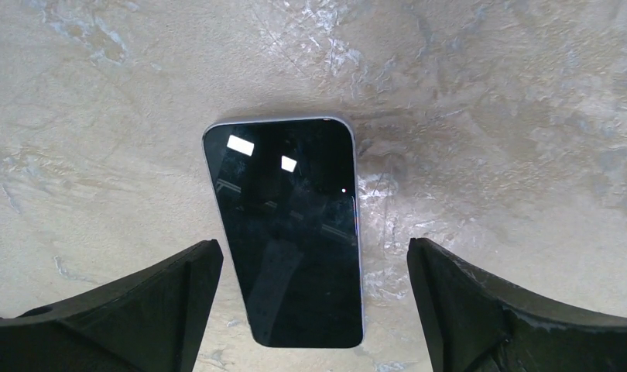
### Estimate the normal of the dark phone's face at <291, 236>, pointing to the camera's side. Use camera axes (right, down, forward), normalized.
x=-0.12, y=0.43, z=-0.89

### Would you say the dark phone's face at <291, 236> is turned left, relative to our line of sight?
yes

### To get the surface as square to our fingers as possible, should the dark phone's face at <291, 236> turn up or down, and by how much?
turn it 21° down

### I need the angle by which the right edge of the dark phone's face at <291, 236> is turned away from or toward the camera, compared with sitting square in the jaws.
4° toward

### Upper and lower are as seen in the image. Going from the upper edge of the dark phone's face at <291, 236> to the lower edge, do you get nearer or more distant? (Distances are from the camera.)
more distant

